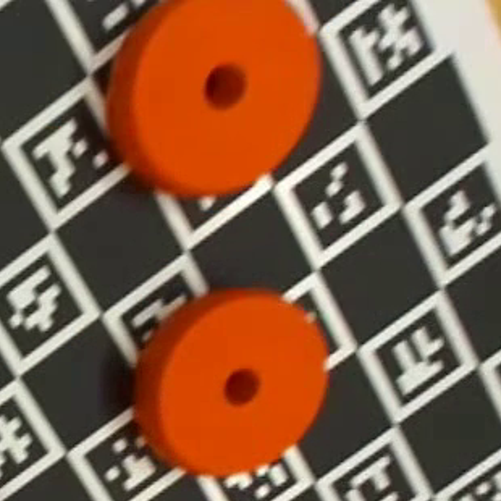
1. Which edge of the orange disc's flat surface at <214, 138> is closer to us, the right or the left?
left
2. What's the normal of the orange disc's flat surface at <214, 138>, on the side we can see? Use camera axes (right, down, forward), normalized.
(0.54, 0.06, -0.84)
